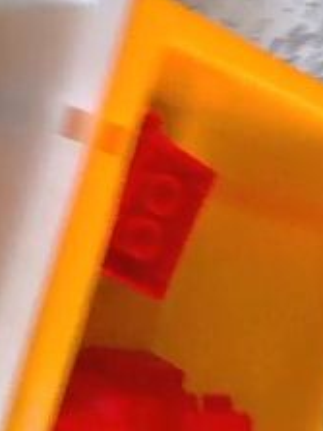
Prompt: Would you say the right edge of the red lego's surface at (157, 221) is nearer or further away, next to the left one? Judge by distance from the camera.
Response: Further away.

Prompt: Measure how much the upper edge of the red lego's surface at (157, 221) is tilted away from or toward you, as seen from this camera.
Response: Toward me by 12 deg.

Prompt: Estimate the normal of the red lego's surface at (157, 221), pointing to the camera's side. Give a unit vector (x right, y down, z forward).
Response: (0.51, 0.17, -0.84)

